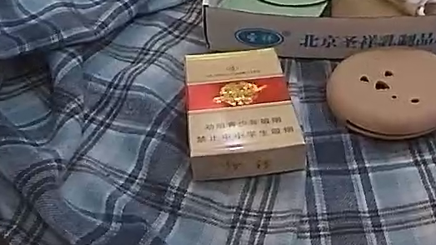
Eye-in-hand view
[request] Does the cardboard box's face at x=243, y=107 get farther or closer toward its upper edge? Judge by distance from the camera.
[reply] Farther.
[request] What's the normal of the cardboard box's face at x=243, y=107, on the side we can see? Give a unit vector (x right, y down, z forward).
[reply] (-0.05, -0.68, -0.73)
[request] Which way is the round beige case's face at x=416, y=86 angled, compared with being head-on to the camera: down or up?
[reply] Up.
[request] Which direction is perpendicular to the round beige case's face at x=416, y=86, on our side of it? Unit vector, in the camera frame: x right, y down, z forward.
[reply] (0.01, -0.67, -0.74)
